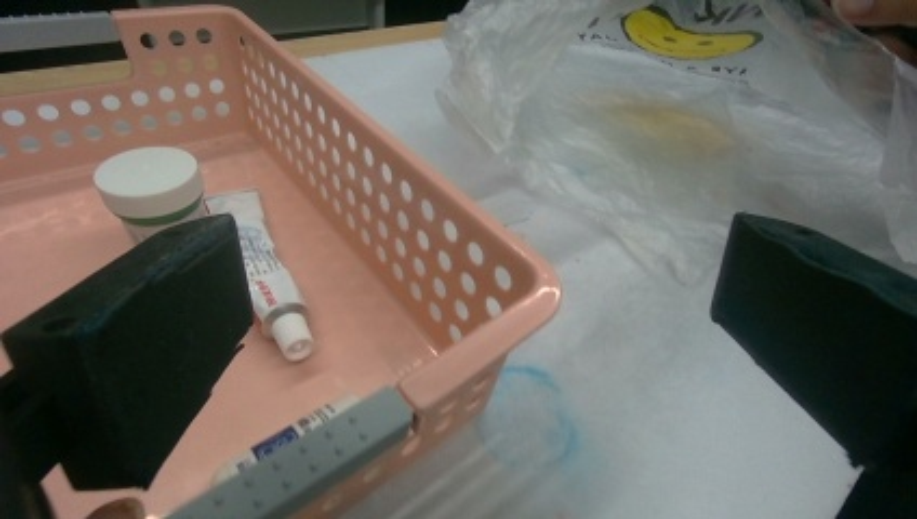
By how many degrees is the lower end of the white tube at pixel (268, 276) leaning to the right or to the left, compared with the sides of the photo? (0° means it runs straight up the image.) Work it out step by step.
Ends: lower (297, 361); upper (238, 189)
Result: Right by 19 deg.
